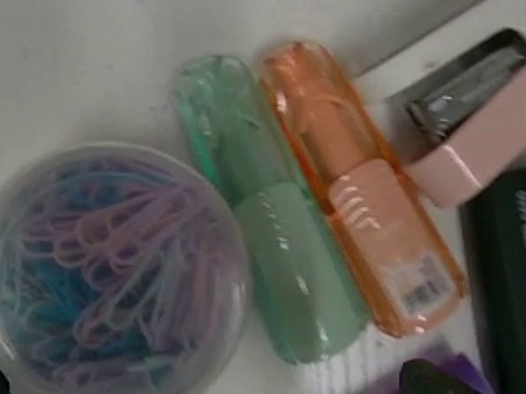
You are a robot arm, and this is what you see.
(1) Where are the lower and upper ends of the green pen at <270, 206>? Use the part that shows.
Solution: <335, 353> and <204, 56>
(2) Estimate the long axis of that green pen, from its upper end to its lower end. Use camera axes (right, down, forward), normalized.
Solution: (0.41, 0.91, 0.01)
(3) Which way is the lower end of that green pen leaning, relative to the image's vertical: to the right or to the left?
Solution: right
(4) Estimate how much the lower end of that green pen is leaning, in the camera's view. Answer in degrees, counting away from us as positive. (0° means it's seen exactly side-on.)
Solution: 1
